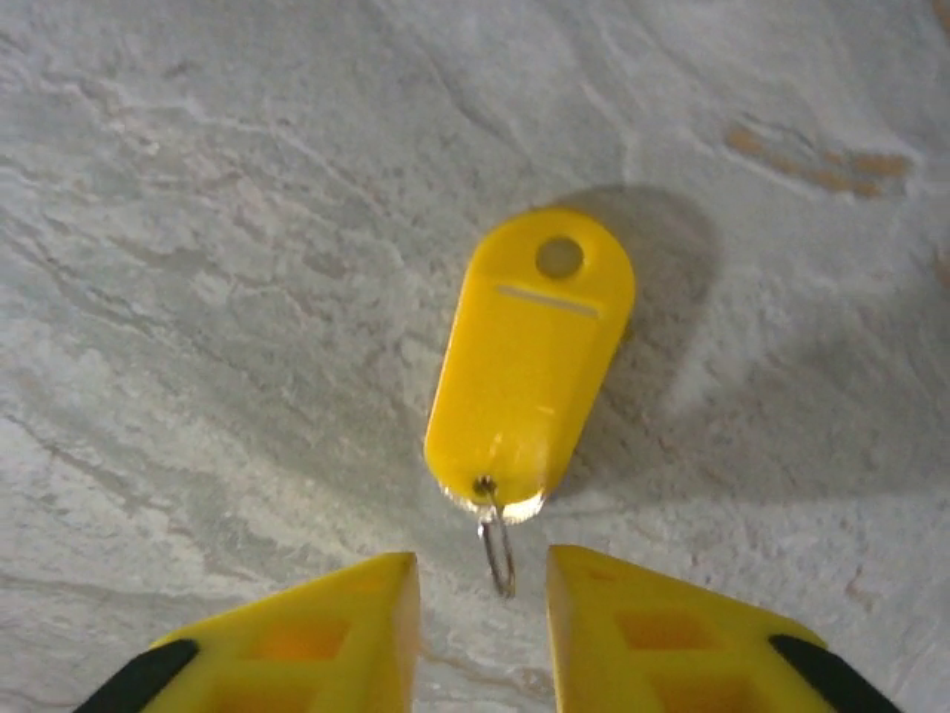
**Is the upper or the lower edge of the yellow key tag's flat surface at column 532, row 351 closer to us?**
upper

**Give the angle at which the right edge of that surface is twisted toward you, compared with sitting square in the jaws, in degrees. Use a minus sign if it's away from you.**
2

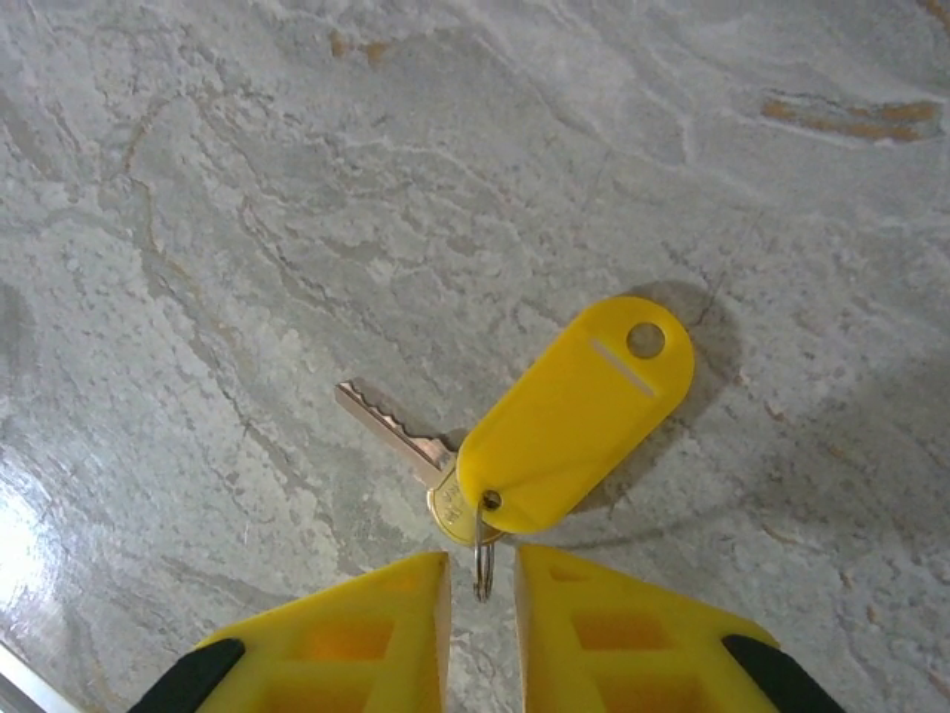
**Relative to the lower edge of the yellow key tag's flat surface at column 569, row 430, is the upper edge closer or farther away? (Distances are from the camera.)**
closer

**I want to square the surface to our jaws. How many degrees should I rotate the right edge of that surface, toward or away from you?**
turn it away from me by 10 degrees

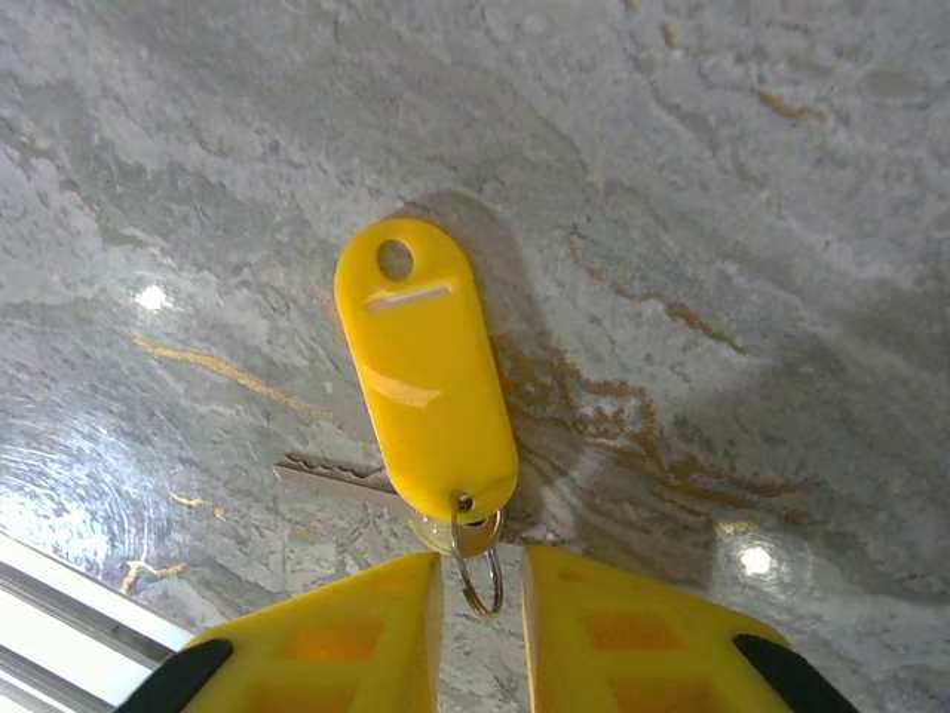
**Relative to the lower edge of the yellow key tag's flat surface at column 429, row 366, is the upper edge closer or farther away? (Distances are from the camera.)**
closer

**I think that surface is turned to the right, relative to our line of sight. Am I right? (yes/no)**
no

